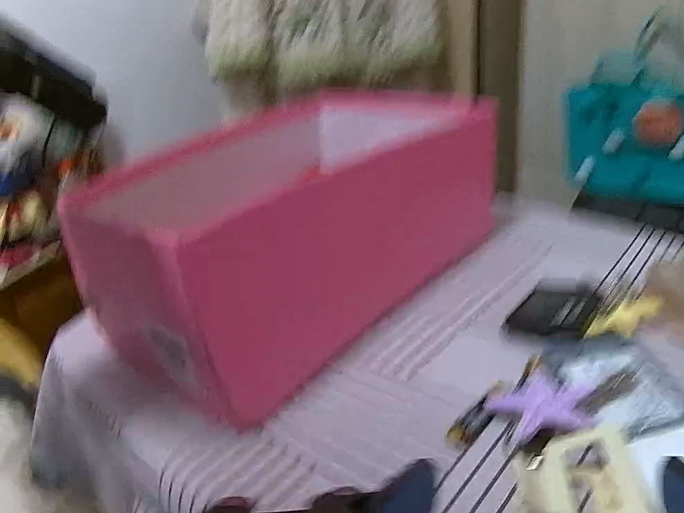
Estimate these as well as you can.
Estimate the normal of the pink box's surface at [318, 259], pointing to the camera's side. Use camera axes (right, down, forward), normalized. x=0.72, y=0.20, z=-0.66
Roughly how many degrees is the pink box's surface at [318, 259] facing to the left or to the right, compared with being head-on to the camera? Right by 45 degrees
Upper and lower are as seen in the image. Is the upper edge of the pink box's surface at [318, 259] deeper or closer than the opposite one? Closer
